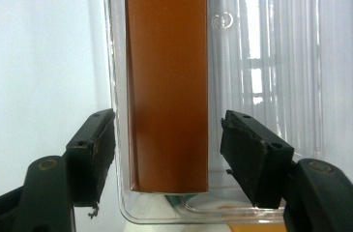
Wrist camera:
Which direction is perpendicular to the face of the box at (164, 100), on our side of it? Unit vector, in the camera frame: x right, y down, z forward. (0.04, 0.09, -0.99)
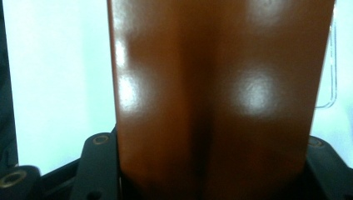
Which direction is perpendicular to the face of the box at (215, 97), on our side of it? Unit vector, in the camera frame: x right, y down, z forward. (-0.04, 0.26, -0.96)
